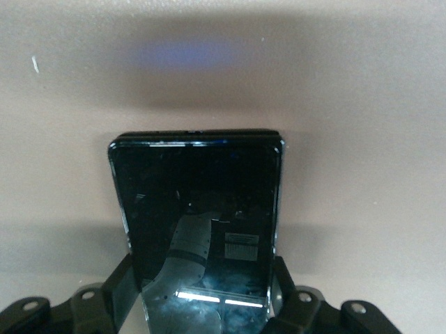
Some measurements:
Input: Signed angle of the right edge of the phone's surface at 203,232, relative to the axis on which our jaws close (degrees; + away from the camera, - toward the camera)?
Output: -5
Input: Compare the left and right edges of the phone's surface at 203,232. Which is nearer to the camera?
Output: Right.
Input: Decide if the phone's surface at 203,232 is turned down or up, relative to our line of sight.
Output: Down.
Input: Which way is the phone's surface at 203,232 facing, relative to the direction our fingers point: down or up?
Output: Down.
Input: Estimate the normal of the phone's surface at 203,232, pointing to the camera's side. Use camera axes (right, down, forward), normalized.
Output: (-0.08, 0.38, -0.92)
